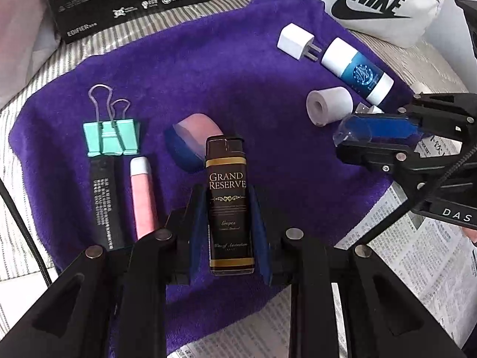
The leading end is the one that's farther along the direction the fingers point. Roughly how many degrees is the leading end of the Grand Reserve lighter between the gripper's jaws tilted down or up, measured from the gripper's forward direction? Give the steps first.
Ends: upper column 223, row 134; lower column 232, row 275
Axis, lower to upper (right, down, forward): (-0.08, -0.95, 0.29)
Fingers: (-0.06, -0.45, 0.89)
Result: 46° up
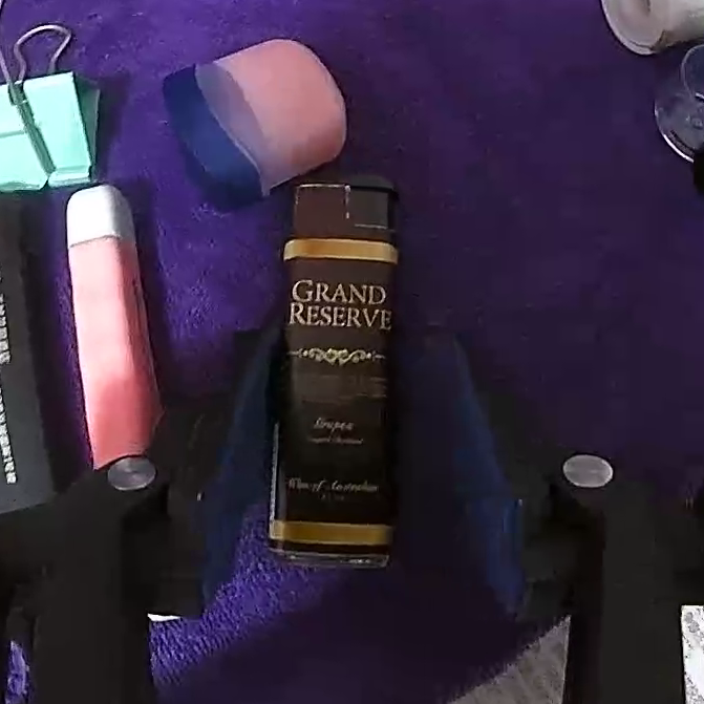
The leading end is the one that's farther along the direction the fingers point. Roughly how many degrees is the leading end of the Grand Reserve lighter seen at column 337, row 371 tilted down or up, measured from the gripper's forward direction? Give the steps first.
Ends: upper column 345, row 176; lower column 330, row 565
Axis, lower to upper (right, down, forward): (0.03, -0.98, 0.19)
Fingers: (0.00, -0.50, 0.87)
Result: 49° up
